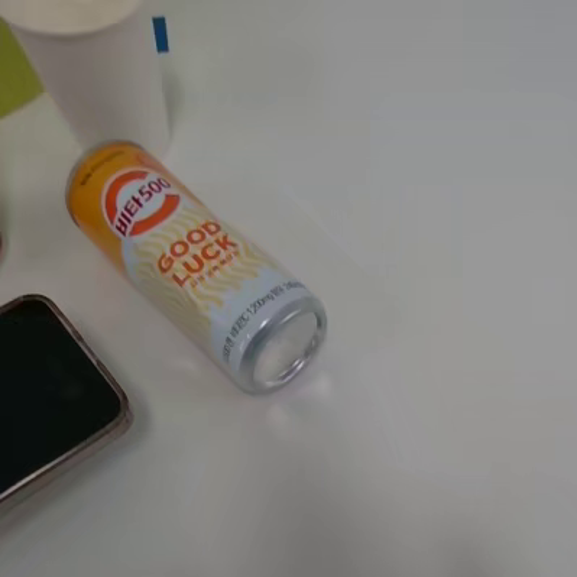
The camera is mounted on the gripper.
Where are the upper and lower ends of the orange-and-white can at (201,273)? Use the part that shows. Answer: (85,154) and (298,372)
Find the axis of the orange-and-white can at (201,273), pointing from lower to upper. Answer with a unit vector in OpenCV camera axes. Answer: (-0.64, -0.61, 0.47)
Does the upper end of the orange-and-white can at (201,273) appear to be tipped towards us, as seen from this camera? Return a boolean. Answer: false
